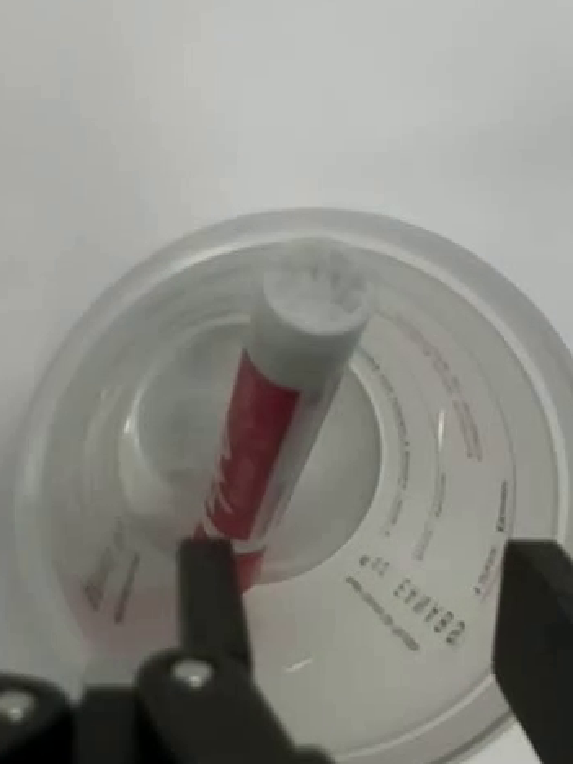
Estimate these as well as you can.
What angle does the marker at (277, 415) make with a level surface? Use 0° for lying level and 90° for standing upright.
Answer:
56 degrees
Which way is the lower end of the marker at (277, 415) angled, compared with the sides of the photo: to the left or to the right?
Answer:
left
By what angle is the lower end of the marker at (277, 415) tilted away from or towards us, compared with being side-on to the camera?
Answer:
away by 59 degrees
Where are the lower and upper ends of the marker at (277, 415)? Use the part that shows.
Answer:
(217, 580) and (339, 245)
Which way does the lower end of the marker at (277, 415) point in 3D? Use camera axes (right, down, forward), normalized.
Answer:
[-0.19, 0.53, 0.83]
